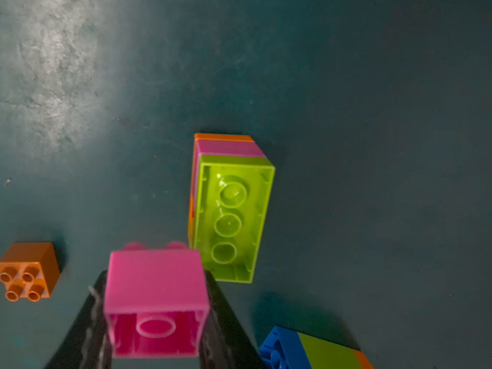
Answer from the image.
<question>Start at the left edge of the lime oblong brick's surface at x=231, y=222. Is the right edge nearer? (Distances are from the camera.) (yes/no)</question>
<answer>no</answer>
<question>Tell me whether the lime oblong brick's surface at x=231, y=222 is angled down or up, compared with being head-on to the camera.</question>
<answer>down</answer>
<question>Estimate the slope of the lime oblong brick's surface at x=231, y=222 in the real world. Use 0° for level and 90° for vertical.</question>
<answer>2°</answer>
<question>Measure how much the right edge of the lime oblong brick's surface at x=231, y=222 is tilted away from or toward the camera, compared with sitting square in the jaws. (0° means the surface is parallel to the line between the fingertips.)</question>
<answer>toward the camera by 2°</answer>
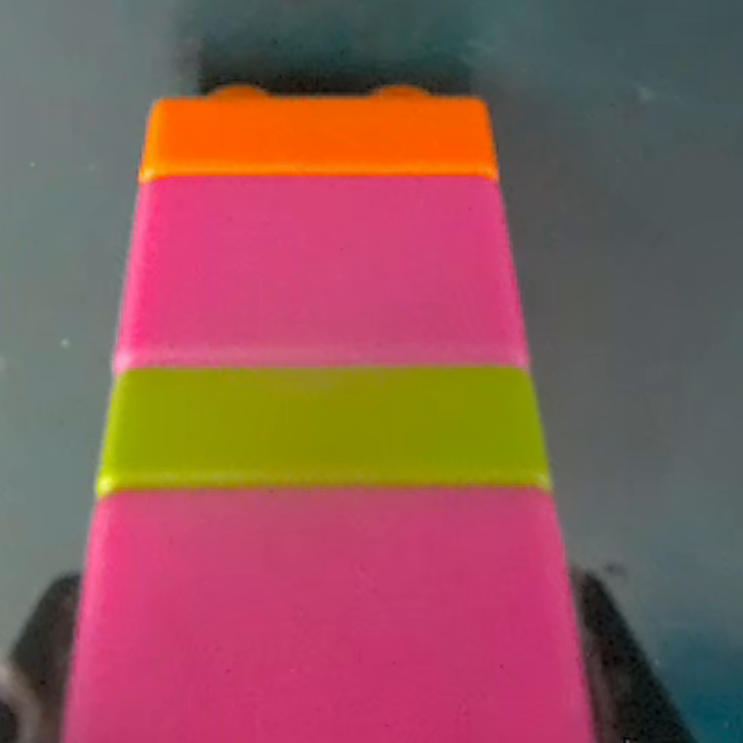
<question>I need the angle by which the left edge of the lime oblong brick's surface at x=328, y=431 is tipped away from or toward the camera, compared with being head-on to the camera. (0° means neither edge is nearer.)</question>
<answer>toward the camera by 3°</answer>
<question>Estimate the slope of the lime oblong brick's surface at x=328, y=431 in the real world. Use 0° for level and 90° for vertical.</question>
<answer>86°</answer>
